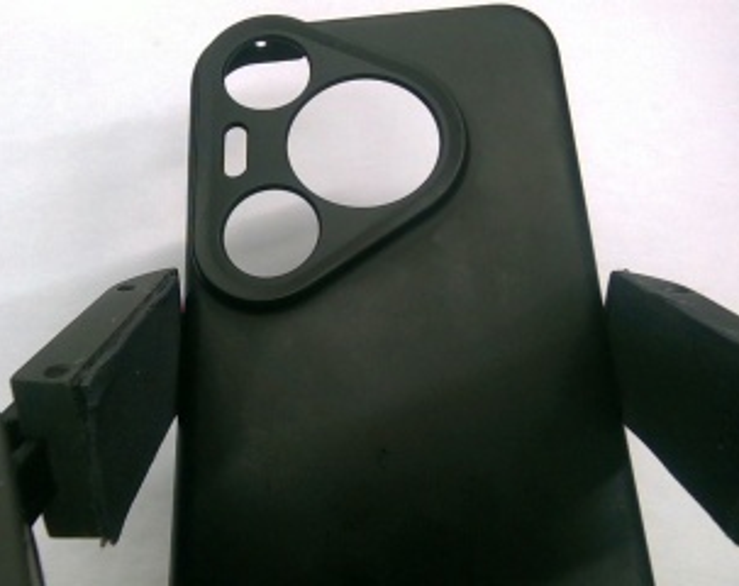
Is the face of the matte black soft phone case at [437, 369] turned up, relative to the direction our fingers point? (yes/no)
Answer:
Yes.
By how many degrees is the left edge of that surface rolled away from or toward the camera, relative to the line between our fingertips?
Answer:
2° away.
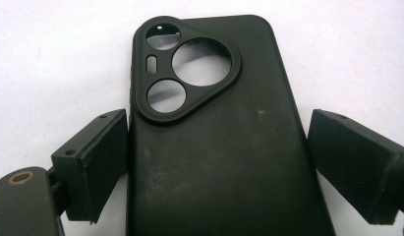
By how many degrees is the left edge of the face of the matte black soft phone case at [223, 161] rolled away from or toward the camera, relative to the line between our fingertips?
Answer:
1° away.
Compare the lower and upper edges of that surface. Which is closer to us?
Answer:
Lower.
